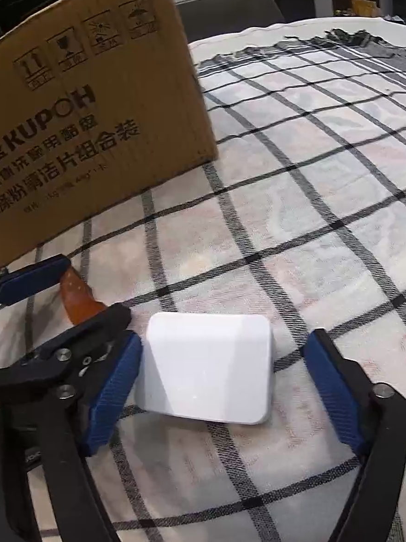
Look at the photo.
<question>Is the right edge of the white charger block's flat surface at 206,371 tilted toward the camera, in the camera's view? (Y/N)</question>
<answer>Y</answer>
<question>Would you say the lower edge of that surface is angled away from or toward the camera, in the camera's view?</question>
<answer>toward</answer>
